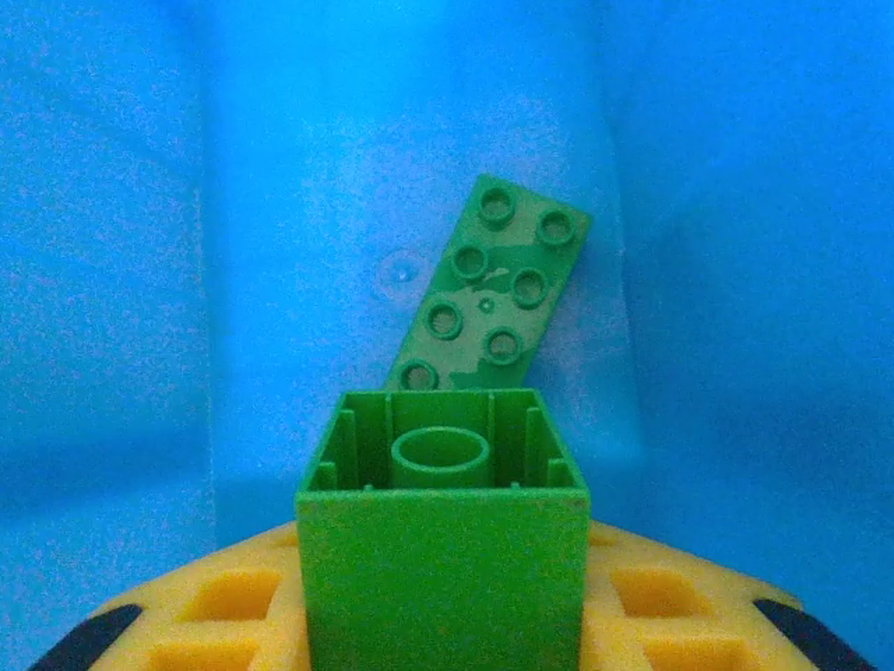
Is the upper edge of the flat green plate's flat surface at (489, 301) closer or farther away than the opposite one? Farther away.
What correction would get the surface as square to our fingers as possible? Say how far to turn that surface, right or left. Turn it 8 degrees right.
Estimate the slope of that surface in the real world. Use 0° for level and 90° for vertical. 1 degree.
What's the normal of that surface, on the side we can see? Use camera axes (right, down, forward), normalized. x=-0.11, y=-0.09, z=-0.99
